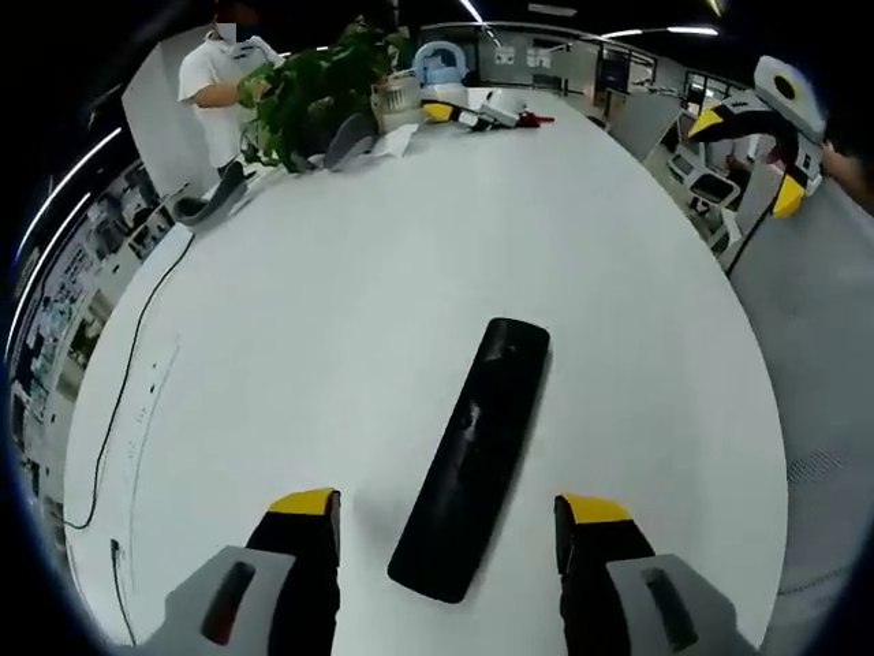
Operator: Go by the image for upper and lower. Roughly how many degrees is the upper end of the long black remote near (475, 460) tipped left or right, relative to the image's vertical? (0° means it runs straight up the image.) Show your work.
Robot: Ends: upper (520, 321); lower (421, 594)
Result: 20 degrees right
